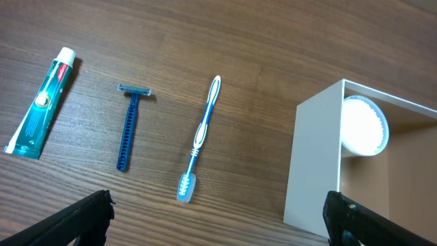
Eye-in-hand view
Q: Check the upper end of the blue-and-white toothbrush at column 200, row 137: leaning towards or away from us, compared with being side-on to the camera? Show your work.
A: Ends: upper column 218, row 75; lower column 180, row 201
Axis, lower to upper (right, down, forward): (0.24, -0.88, 0.41)
Result: away
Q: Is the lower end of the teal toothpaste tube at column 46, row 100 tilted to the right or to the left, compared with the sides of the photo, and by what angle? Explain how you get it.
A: Ends: lower column 21, row 156; upper column 69, row 48
Result: 24 degrees left
